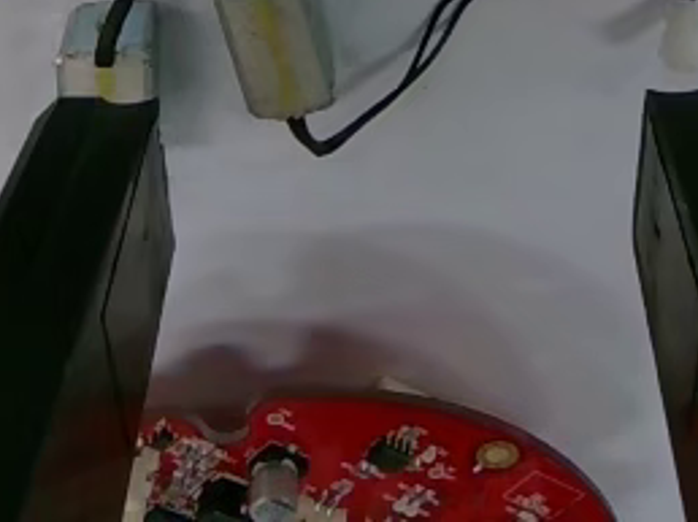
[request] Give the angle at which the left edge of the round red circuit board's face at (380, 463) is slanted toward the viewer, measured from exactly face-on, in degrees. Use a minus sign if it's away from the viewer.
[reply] 5
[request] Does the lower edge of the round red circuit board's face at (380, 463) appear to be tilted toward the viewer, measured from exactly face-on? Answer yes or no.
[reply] no
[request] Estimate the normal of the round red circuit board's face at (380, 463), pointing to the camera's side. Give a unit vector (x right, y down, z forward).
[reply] [0.02, 0.78, -0.63]
